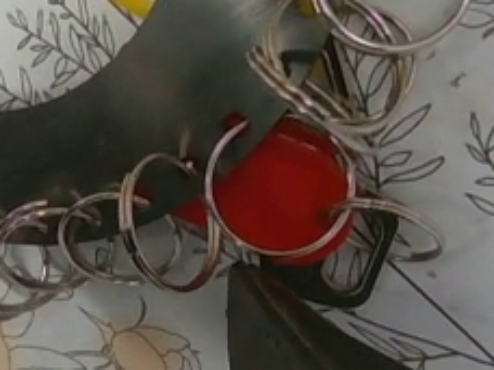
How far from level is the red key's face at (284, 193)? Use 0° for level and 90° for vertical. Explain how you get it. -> Normal (right, down, forward): [-0.28, 0.30, -0.91]
Up: [-0.32, 0.33, -0.89]
Result: 3°
